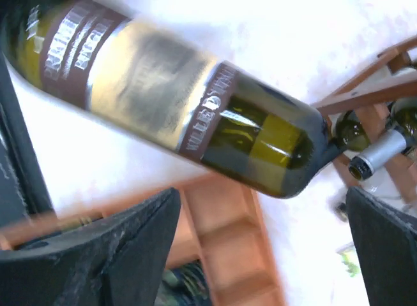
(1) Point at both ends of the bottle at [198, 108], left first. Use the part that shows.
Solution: [6, 13] and [331, 174]
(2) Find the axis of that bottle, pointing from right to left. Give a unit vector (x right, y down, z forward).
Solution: [-0.90, -0.43, 0.02]
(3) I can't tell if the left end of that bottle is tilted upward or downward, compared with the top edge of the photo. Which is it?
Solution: up
